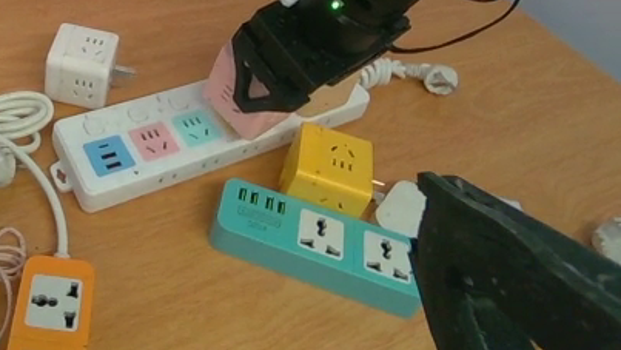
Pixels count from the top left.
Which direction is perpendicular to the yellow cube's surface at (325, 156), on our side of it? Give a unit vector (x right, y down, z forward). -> x=0.31, y=-0.58, z=-0.75
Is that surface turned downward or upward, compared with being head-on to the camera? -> Up.
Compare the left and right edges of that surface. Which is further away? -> Right.
